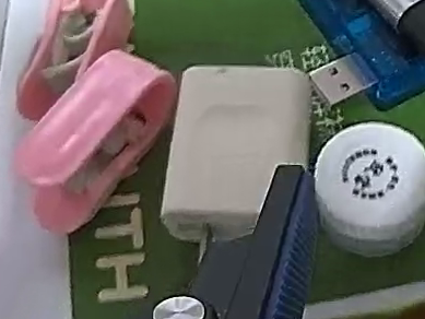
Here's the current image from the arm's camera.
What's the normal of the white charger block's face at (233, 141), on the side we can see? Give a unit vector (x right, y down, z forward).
(-0.16, -0.44, -0.88)
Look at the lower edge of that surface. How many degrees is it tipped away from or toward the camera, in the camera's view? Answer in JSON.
{"direction": "toward", "degrees": 28}
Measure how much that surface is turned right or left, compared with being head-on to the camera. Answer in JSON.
{"direction": "left", "degrees": 9}
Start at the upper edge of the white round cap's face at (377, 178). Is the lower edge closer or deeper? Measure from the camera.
Closer
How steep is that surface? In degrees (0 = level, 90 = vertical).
1 degree
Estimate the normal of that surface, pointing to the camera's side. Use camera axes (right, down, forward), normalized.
(-0.17, -0.45, -0.87)
